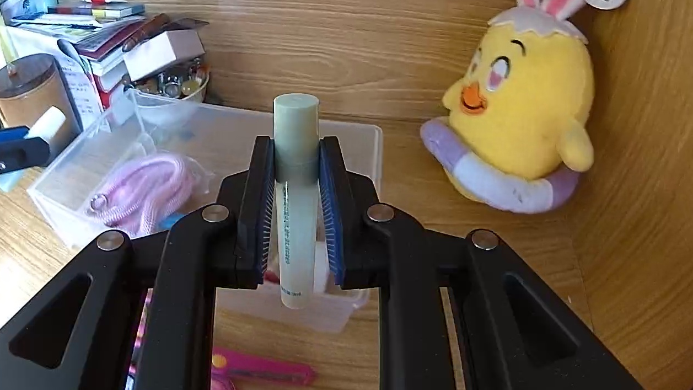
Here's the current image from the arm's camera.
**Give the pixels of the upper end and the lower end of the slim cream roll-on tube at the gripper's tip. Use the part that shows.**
(x=296, y=93) and (x=297, y=308)

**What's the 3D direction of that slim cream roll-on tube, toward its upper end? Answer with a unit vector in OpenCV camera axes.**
[0.04, -0.85, -0.52]

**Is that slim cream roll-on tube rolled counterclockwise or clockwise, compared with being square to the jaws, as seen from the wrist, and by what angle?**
counterclockwise by 1 degree

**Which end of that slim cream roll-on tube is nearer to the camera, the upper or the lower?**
the upper end

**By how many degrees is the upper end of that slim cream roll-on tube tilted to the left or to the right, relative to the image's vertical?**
0 degrees

